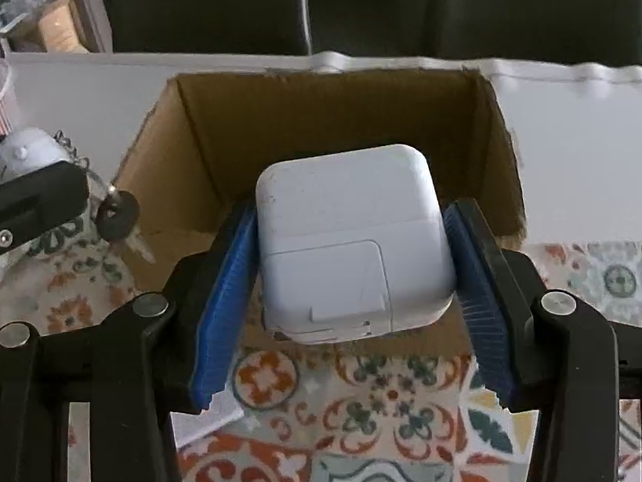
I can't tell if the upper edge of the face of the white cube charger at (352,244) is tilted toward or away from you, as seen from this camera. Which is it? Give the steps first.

Normal (right, down, forward): [-0.08, -0.35, -0.93]
Result: away

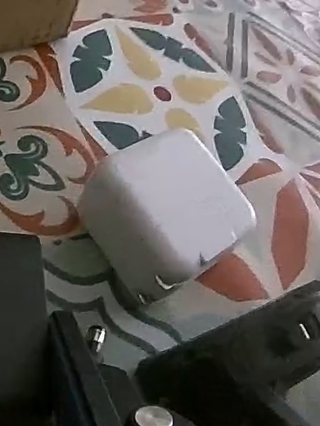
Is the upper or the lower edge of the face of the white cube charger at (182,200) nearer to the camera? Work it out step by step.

Normal (right, down, forward): [0.43, -0.50, -0.75]
Result: lower

